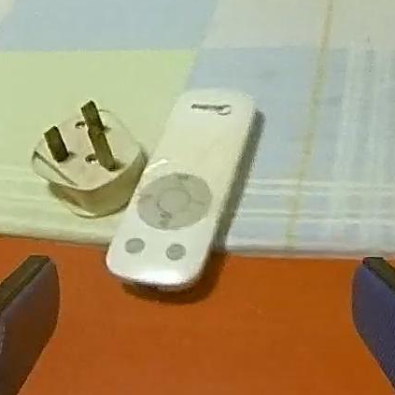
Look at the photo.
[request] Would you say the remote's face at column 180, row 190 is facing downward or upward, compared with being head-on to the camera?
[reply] Up.
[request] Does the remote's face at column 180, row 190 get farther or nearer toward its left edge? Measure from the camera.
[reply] Farther.
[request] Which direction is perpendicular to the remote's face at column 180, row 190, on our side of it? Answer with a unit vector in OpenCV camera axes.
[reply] [-0.15, -0.65, -0.75]
